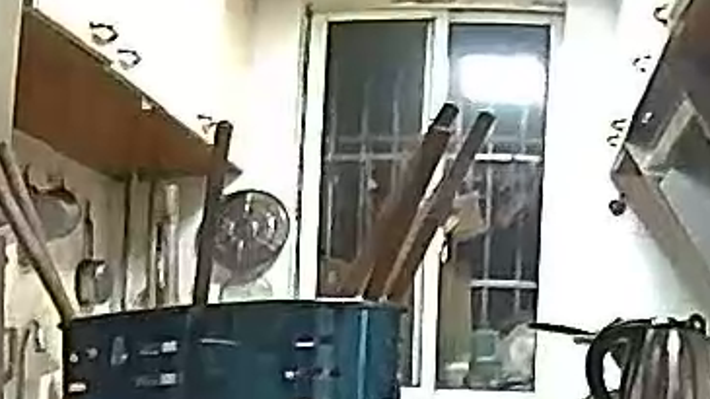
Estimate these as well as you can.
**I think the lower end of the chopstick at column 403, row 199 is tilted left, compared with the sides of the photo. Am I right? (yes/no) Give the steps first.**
Ends: lower column 353, row 297; upper column 456, row 104
Result: yes

